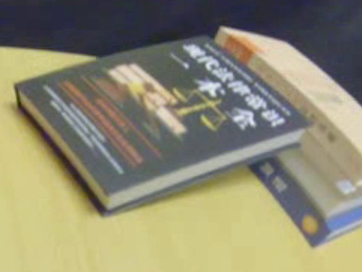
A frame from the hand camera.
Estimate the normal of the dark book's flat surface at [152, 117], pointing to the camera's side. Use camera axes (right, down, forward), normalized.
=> x=0.20, y=-0.65, z=-0.74
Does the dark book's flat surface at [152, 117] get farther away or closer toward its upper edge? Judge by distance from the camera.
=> Farther away.
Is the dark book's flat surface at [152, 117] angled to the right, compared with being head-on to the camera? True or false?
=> True.
